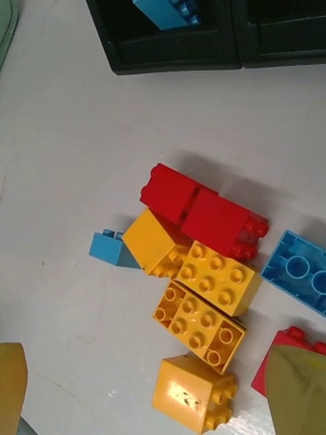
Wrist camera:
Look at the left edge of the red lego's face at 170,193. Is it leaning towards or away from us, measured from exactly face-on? Away from us
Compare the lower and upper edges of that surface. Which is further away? The upper edge
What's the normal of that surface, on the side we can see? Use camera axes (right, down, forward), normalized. [-0.58, -0.20, -0.79]
